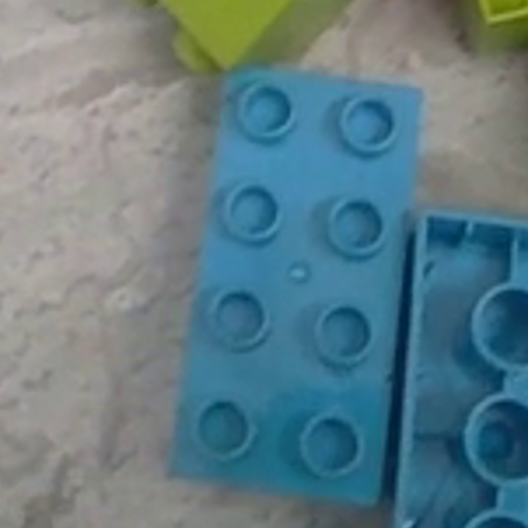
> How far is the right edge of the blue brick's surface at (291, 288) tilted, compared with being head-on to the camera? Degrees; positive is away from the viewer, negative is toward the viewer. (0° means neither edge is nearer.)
-3
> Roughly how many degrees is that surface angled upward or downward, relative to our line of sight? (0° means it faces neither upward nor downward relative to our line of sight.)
7 degrees upward.
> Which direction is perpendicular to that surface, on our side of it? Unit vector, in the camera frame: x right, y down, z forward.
(-0.07, -0.14, -0.99)
